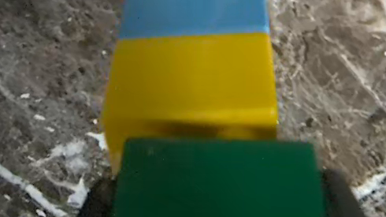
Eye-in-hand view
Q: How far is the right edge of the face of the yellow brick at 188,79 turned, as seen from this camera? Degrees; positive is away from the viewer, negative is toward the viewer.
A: -7
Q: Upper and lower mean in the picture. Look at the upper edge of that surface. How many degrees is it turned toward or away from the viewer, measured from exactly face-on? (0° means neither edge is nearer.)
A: away by 37 degrees
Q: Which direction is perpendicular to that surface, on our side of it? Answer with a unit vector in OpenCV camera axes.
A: (-0.09, -0.56, -0.82)
